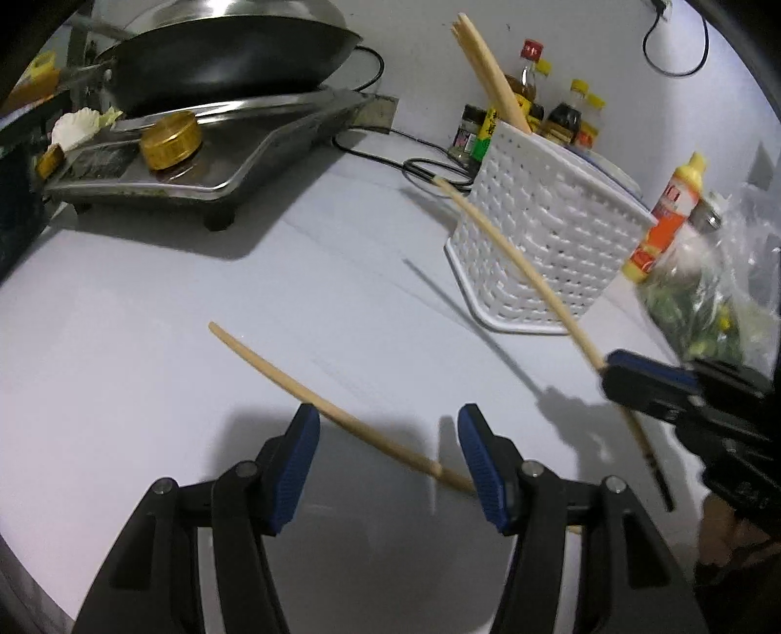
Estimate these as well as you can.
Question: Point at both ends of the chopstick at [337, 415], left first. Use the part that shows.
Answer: [208, 324] and [475, 490]

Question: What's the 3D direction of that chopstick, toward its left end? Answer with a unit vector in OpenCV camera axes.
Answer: [-0.87, -0.47, 0.18]

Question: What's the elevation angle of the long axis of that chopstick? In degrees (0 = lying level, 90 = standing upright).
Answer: 1 degree

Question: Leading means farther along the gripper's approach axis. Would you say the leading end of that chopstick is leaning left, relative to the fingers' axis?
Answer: yes

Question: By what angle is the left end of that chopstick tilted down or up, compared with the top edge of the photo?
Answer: up by 32 degrees

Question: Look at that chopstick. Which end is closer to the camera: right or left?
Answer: right

